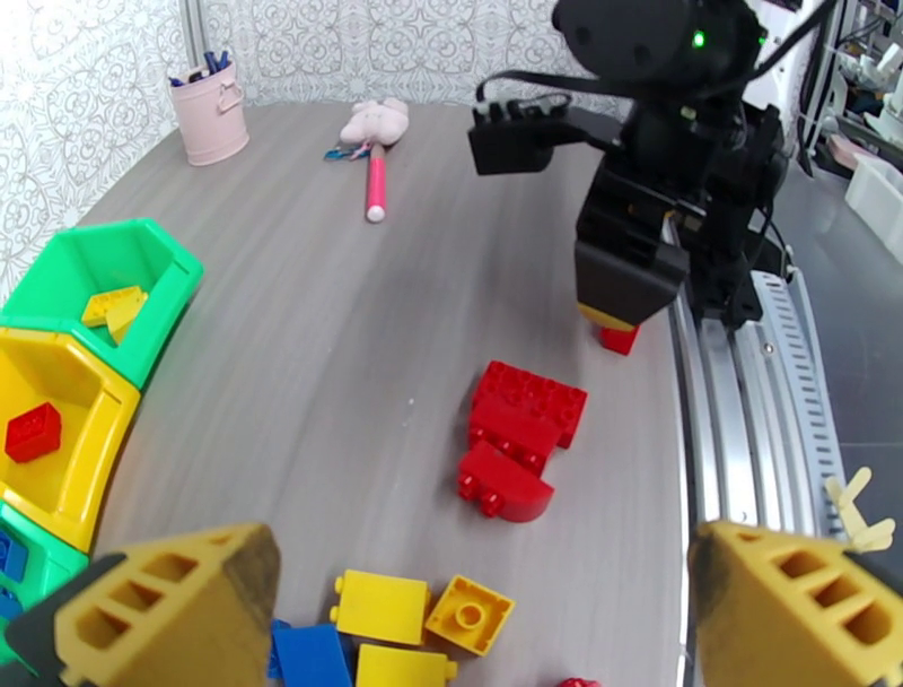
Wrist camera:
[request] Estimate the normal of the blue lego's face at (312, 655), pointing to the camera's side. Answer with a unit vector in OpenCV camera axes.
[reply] (-0.03, -0.61, -0.79)
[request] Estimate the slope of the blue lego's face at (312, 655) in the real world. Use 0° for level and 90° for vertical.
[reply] 2°
